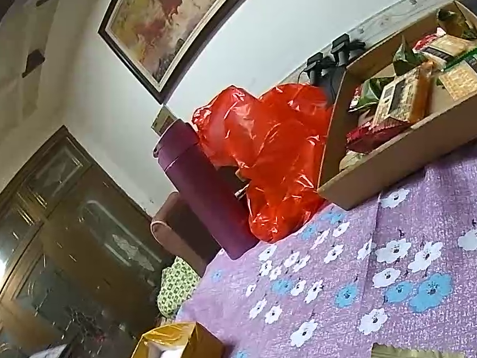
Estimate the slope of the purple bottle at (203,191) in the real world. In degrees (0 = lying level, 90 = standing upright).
78°
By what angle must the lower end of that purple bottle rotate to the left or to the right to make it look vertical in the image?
turn it to the left by 34°
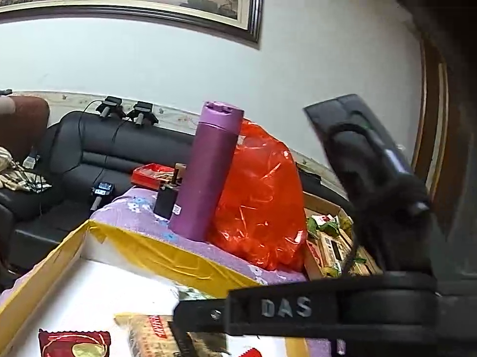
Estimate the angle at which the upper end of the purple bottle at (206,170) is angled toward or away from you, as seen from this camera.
away from me by 1°
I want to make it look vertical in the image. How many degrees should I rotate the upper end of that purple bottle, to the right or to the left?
turn it to the left by 19°
